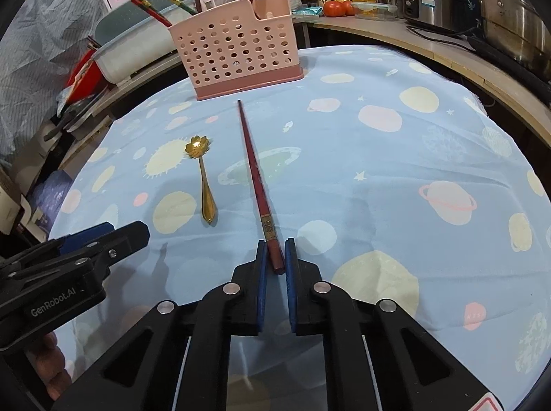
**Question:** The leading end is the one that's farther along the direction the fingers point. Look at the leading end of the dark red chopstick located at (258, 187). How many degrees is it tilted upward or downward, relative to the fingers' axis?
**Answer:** Up by 33 degrees

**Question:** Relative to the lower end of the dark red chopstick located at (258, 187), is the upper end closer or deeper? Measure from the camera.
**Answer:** Deeper

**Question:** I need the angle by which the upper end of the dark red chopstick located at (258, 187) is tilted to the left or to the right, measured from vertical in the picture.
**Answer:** Left by 14 degrees

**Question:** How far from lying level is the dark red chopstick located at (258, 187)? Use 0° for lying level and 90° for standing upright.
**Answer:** 1 degree

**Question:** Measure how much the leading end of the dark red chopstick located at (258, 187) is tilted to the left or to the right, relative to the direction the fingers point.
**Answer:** Left by 15 degrees

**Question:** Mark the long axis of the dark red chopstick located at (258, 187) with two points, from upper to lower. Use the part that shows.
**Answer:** (238, 100) and (280, 274)

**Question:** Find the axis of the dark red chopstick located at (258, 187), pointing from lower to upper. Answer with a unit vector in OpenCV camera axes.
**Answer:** x=-0.22, y=-0.75, z=0.62

